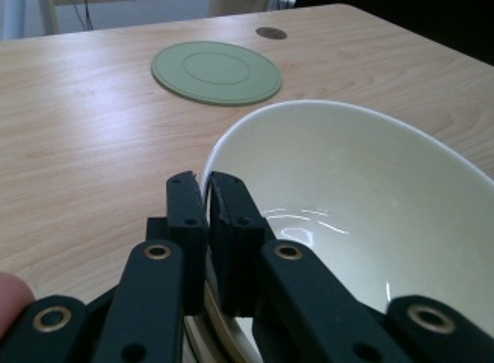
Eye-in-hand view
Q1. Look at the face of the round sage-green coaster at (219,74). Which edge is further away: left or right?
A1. Right.

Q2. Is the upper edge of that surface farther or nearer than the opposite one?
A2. Farther.

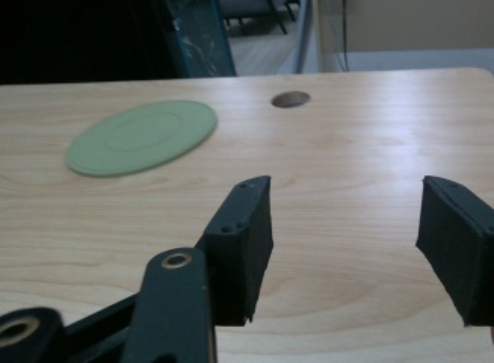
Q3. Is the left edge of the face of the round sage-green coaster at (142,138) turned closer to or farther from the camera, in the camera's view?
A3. Farther.

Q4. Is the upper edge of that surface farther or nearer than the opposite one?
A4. Farther.

